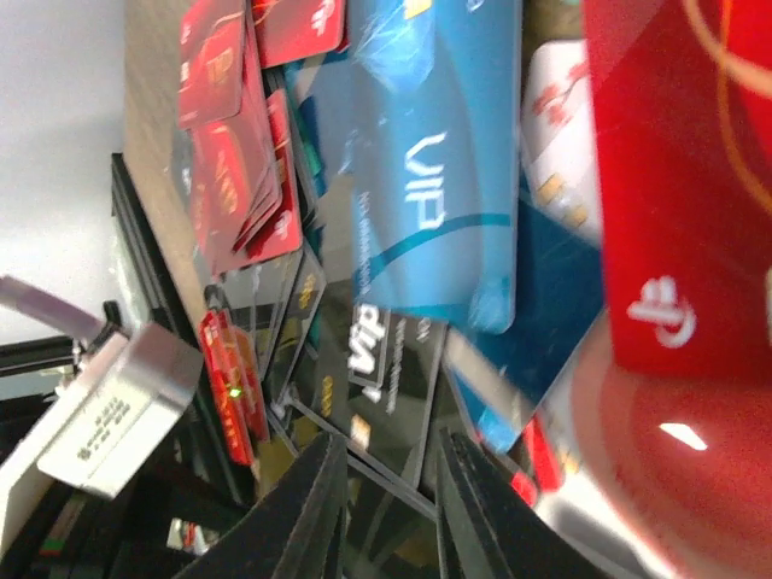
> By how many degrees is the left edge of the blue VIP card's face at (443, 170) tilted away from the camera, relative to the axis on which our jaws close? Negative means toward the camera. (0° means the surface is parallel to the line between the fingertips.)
50
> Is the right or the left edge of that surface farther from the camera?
Left.
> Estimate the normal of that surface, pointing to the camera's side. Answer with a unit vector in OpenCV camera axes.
[-0.78, 0.10, -0.62]
